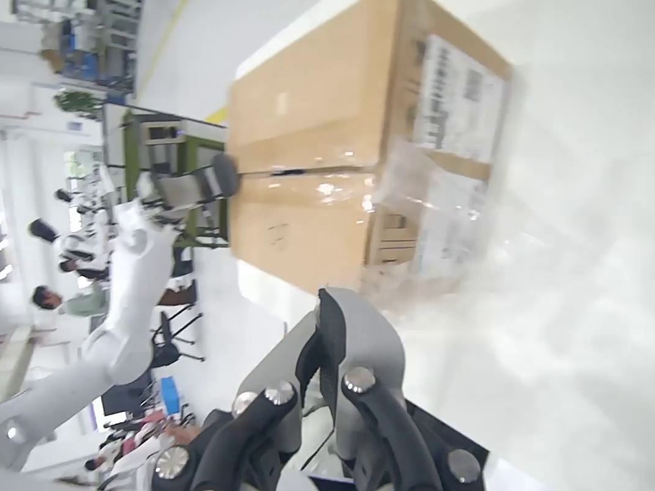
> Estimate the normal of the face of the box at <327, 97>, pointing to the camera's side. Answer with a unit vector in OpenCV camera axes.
(-0.80, 0.02, -0.60)
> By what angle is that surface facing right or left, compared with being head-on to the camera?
55° left
